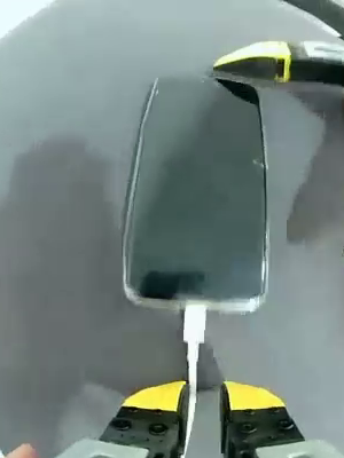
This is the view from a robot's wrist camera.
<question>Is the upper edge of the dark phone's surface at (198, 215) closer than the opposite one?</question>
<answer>No.</answer>
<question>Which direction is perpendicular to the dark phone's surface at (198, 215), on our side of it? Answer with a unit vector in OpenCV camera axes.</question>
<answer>(0.03, -0.28, -0.96)</answer>
